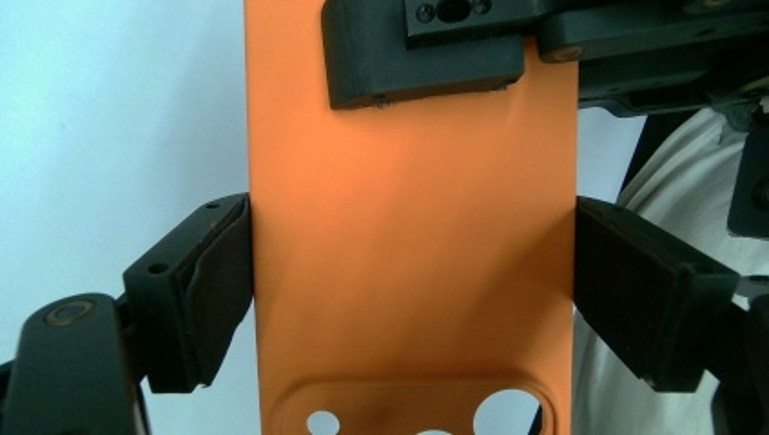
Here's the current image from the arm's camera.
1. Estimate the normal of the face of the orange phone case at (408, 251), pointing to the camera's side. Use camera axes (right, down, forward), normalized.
[0.02, 0.06, -1.00]
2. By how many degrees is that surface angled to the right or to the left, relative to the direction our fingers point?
Right by 1°.
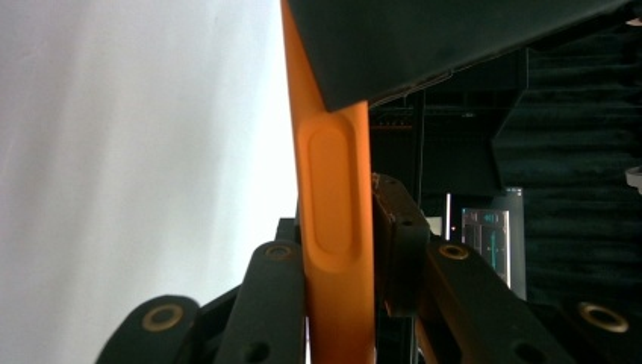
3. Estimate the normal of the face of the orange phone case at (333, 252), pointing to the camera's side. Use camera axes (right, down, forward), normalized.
[0.01, 0.24, -0.97]
